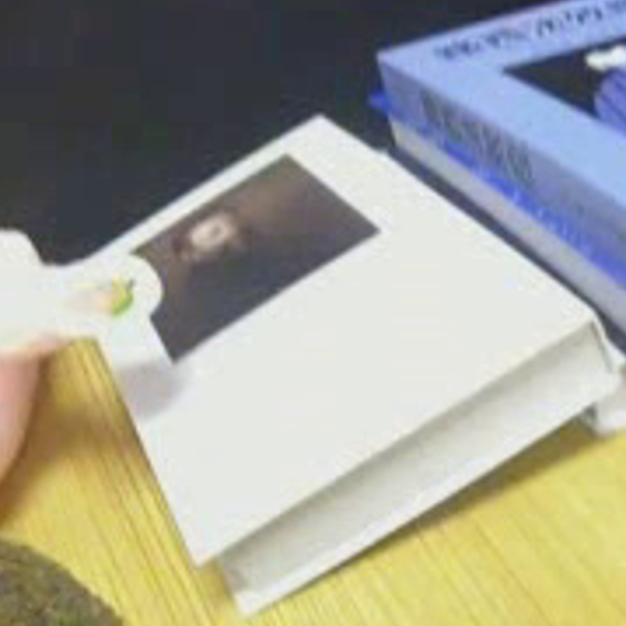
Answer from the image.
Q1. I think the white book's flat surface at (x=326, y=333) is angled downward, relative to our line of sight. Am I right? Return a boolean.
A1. false

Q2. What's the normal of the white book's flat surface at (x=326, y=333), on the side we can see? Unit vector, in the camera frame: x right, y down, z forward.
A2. [-0.44, -0.71, -0.55]

